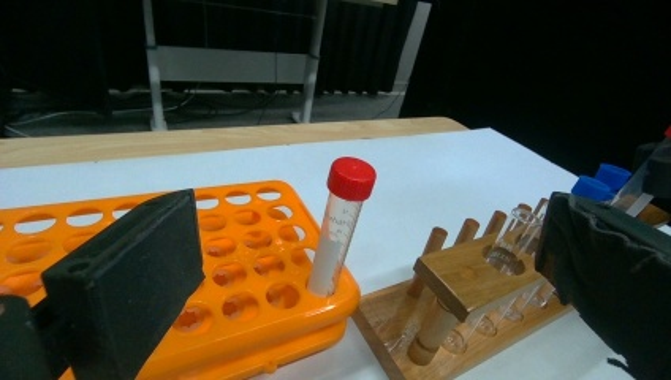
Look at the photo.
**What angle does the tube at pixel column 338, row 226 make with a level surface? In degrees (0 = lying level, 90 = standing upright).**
87 degrees

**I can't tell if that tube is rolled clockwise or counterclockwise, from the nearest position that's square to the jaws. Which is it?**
CW

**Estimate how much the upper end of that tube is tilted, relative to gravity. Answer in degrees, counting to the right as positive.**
1

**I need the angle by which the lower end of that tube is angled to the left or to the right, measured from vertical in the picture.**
left by 16 degrees

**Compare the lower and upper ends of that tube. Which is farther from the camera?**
lower

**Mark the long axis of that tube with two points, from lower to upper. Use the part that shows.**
column 319, row 296 and column 358, row 158

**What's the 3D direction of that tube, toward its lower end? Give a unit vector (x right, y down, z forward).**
(-0.22, 0.84, 0.50)

